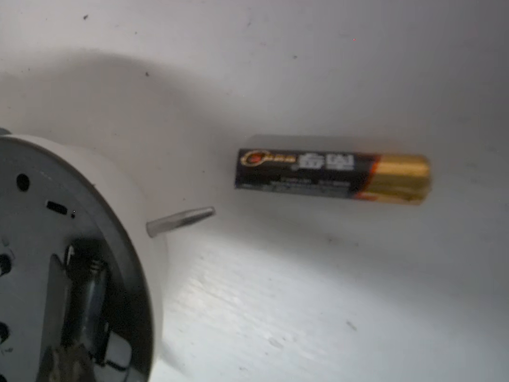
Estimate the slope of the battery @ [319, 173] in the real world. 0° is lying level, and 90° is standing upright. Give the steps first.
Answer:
Ends: right [430, 181]; left [236, 168]
Axis, left to right (right, down, forward): x=0.99, y=0.10, z=0.00
Up: x=-0.01, y=0.19, z=-0.98
Result: 1 degree
